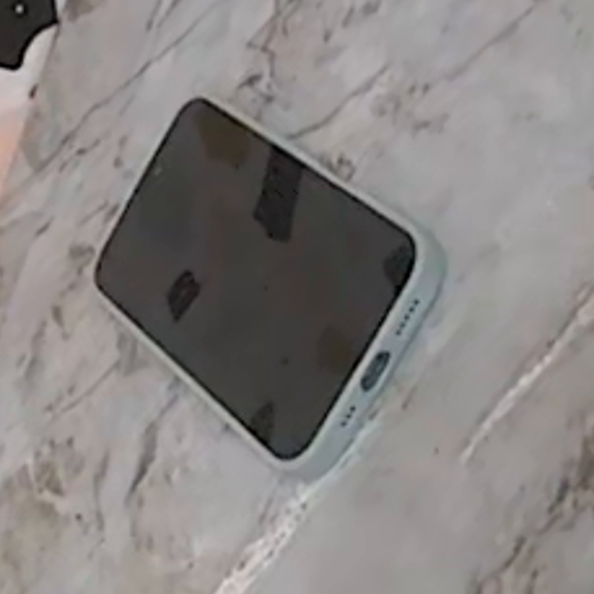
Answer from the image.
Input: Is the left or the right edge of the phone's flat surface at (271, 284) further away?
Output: Left
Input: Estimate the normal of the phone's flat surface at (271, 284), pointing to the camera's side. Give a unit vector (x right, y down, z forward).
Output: (-0.70, -0.36, -0.61)
